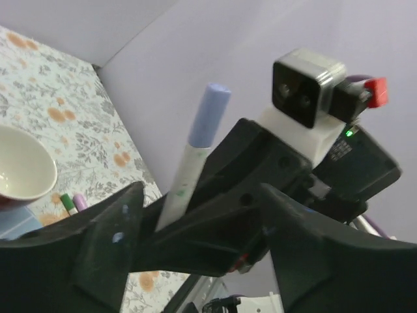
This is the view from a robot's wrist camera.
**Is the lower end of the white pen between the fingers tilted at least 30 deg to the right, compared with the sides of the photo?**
No

